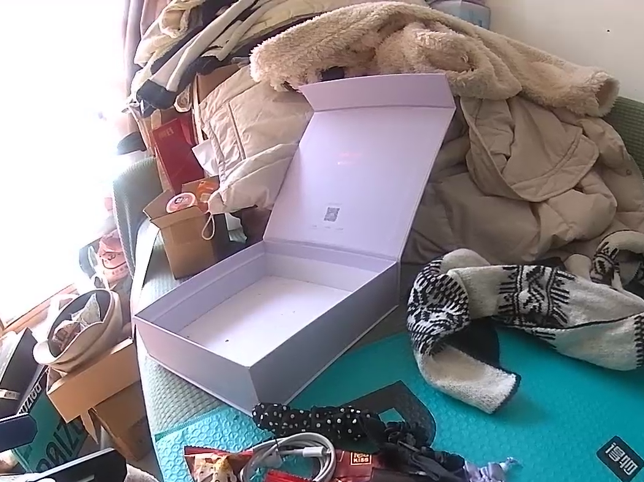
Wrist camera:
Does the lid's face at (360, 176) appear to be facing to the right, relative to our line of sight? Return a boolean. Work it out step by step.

Normal (right, down, forward): (-0.57, -0.31, -0.76)
Result: False

